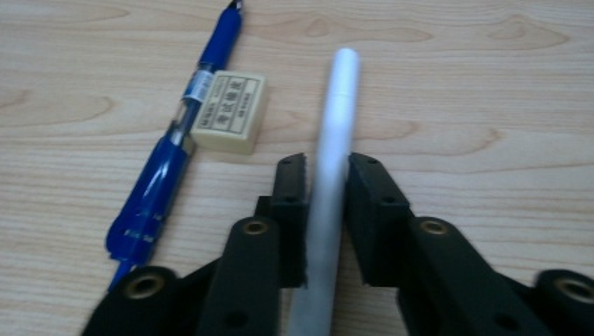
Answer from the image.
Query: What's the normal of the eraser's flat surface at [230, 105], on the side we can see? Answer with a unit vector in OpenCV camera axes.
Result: x=-0.02, y=-0.47, z=-0.89
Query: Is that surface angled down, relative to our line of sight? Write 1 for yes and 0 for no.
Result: 0
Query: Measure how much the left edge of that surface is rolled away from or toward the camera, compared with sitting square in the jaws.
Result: 2° away
